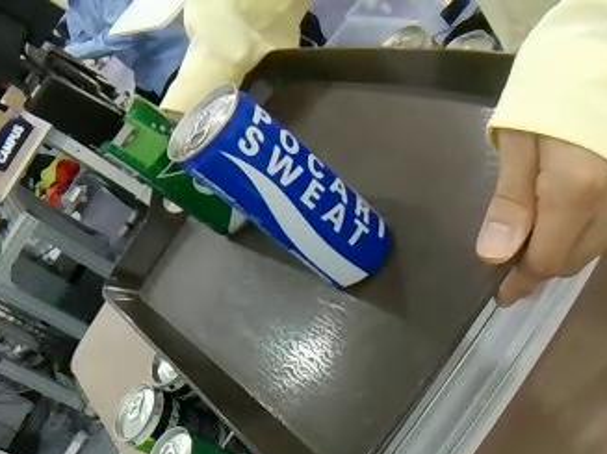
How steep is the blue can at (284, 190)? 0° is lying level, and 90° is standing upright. 81 degrees
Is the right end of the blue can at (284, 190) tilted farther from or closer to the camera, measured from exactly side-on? farther
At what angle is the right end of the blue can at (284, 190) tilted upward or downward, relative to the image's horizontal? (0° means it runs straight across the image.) down by 38 degrees
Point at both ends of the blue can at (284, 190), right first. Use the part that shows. (380, 268) and (184, 115)
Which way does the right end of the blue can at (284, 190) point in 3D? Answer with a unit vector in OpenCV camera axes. x=0.71, y=0.57, z=0.42
